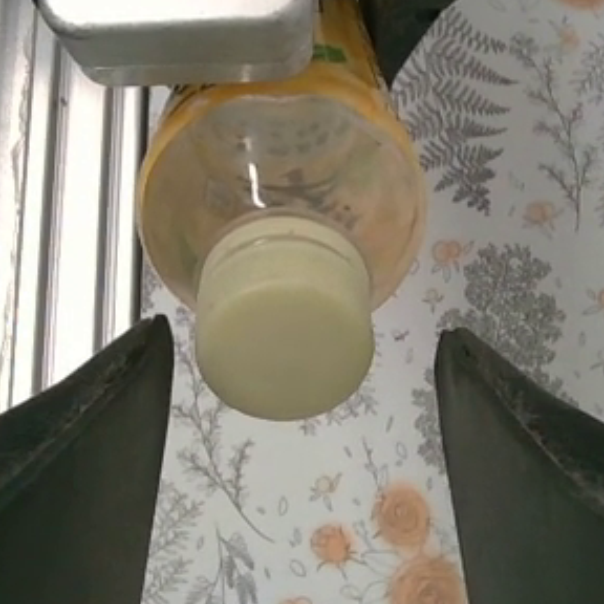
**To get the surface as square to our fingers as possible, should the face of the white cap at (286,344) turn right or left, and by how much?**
Turn it left by 7°

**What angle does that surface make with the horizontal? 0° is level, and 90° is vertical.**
37°

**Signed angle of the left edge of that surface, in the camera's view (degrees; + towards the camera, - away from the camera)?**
5

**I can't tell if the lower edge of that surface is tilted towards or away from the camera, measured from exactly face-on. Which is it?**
Away

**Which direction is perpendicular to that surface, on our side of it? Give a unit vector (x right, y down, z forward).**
[0.09, 0.48, -0.87]

